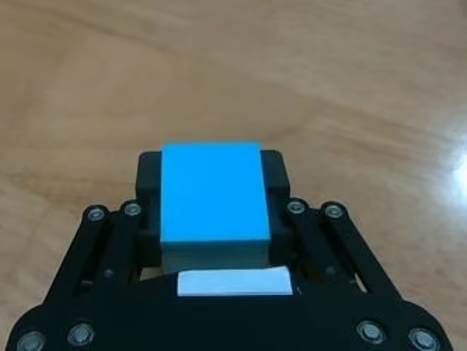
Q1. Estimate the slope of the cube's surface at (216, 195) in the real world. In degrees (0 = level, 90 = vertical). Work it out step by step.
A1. Normal (right, down, forward): x=-0.01, y=-0.64, z=-0.77
Up: x=-0.03, y=-0.44, z=-0.90
Result: 13 deg

